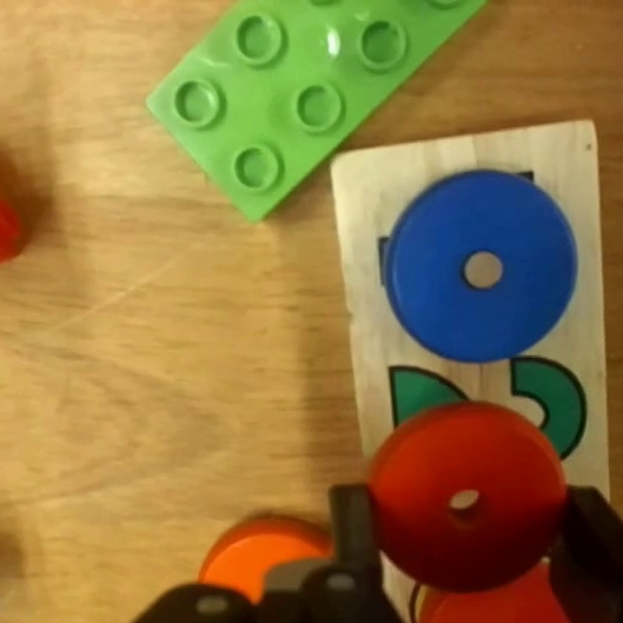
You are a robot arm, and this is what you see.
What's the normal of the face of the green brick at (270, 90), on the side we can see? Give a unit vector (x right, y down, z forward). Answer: [-0.03, 0.17, -0.98]
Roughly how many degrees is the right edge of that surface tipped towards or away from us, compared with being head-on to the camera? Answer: 4° towards.
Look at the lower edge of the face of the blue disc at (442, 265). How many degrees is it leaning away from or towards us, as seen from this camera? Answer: 7° away.
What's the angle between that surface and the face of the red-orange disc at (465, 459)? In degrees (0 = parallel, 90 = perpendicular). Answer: 12°.
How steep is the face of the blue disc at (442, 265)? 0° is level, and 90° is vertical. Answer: 2°.
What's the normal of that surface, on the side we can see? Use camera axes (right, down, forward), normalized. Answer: [-0.03, 0.18, -0.98]
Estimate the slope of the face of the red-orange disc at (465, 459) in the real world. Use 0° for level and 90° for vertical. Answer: 10°.
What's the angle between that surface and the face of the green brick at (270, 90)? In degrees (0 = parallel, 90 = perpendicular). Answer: 12°.
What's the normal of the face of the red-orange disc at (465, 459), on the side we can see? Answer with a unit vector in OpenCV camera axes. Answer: [-0.02, -0.03, -1.00]
